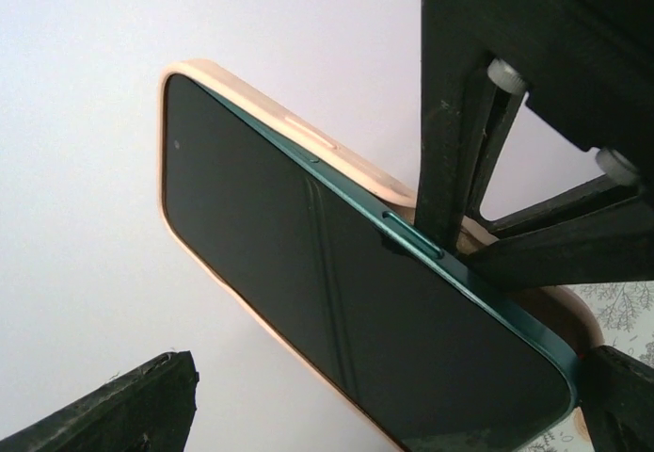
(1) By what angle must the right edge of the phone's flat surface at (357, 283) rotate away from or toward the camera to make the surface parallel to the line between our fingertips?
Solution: Turn it 33° away from the camera.
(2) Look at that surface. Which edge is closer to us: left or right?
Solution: Right.
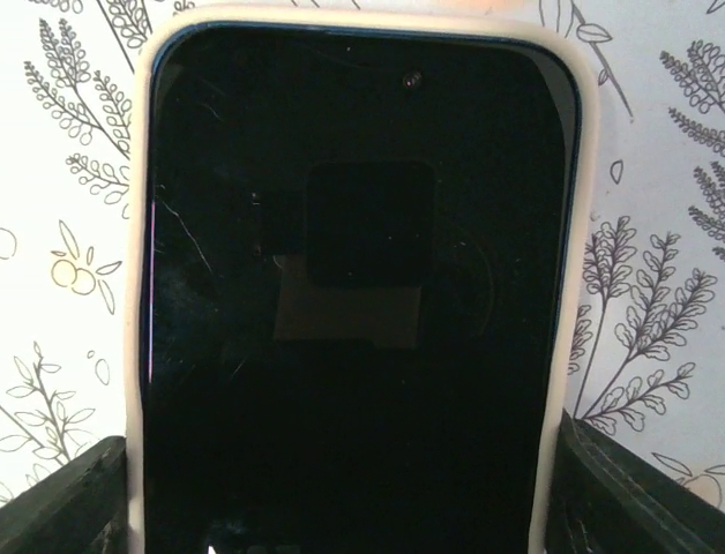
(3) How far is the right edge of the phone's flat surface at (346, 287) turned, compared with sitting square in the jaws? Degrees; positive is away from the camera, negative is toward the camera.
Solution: 3
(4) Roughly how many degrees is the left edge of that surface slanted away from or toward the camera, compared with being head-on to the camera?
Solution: 3° toward.
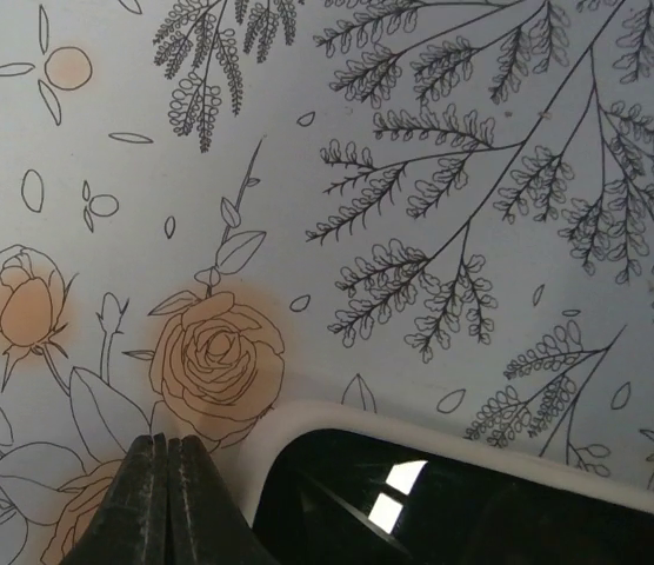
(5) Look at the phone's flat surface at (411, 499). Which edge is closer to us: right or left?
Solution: Left.
